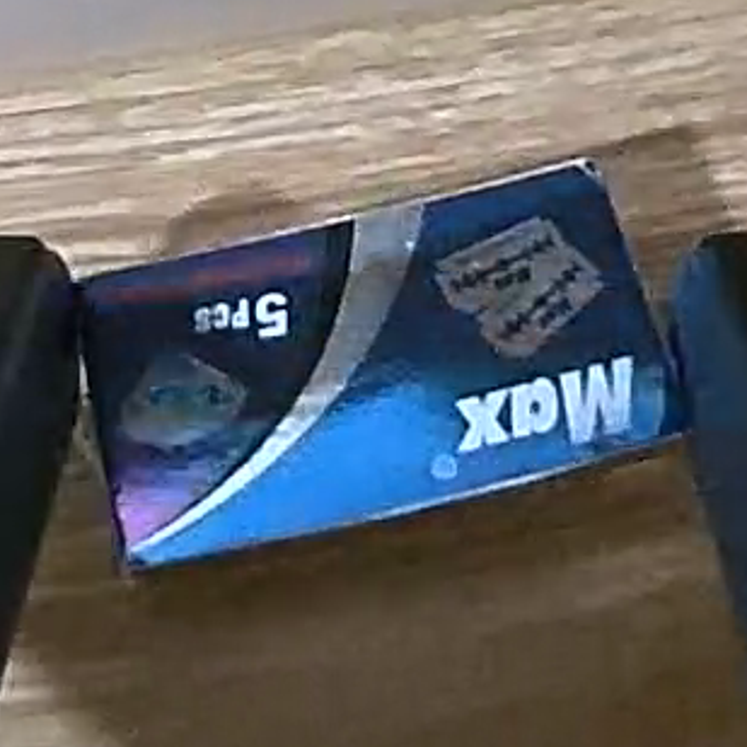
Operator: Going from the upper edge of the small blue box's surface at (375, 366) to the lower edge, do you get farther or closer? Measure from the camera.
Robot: closer
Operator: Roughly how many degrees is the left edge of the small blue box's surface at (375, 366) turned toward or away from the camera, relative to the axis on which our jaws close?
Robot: away from the camera by 1°
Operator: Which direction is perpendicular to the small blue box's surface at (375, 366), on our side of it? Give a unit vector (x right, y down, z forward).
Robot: [-0.02, -0.30, -0.95]
